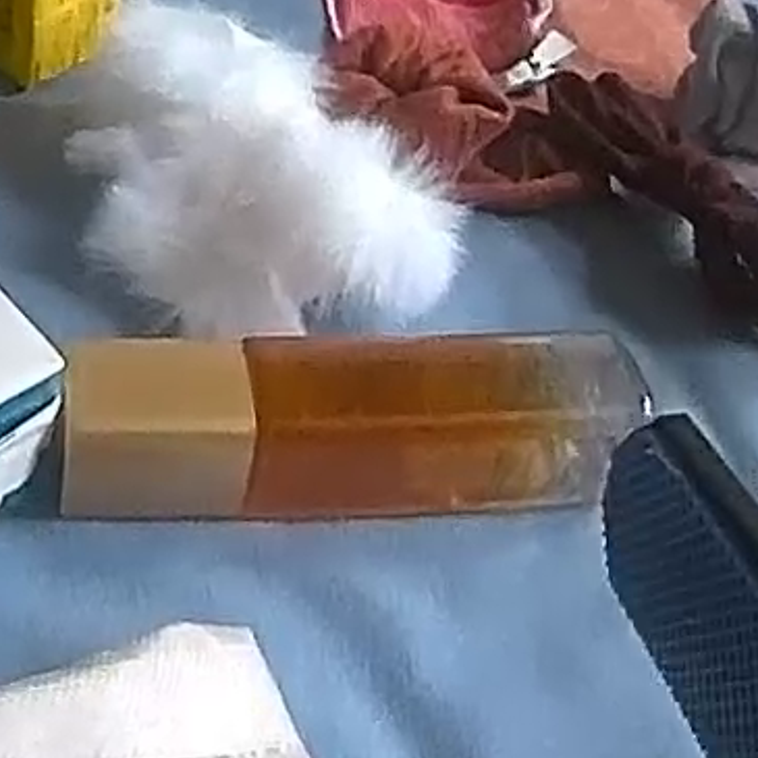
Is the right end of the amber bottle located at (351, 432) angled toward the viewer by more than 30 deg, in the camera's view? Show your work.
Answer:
Ends: right (646, 420); left (55, 431)
Axis, left to right (right, down, forward): (0.95, 0.00, 0.32)
Result: no
